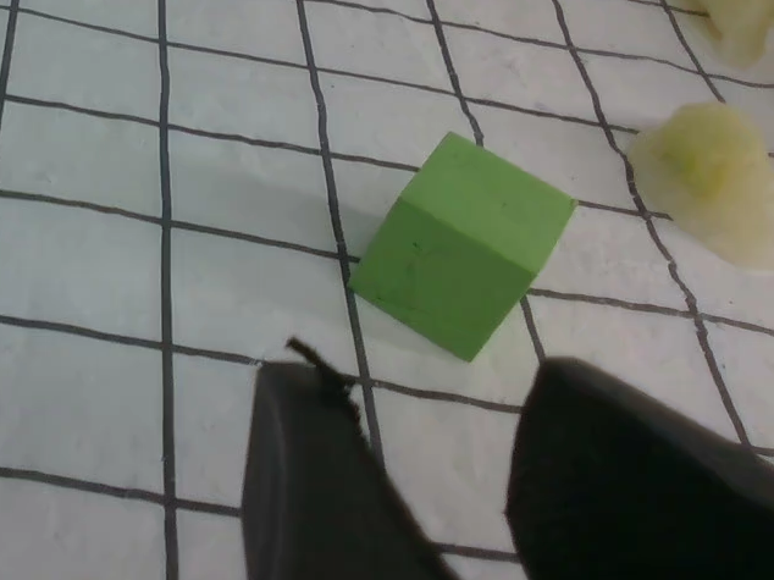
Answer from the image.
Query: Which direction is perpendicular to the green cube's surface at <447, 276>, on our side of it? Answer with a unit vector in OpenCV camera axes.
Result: x=-0.35, y=0.53, z=-0.77
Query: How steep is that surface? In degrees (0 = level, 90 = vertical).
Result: 88°
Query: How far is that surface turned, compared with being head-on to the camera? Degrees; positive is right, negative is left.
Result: -22
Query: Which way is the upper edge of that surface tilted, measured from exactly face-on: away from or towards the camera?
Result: Towards the camera
